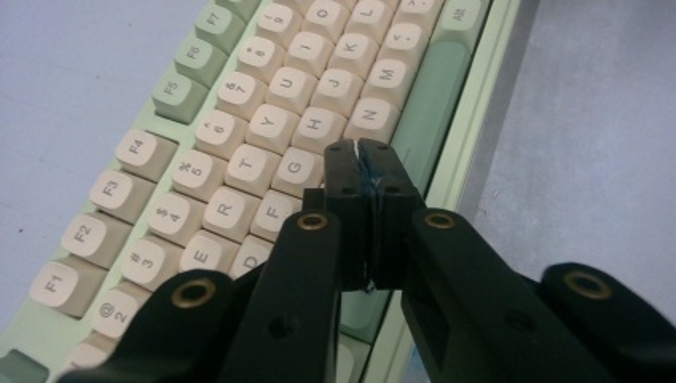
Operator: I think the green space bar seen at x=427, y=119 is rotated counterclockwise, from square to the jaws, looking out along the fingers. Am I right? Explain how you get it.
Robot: Ends: upper x=449, y=41; lower x=407, y=189
Axis, lower to upper (right, down, forward): x=0.32, y=-0.91, z=0.28
Fingers: x=0.00, y=-0.30, z=0.95
Result: No
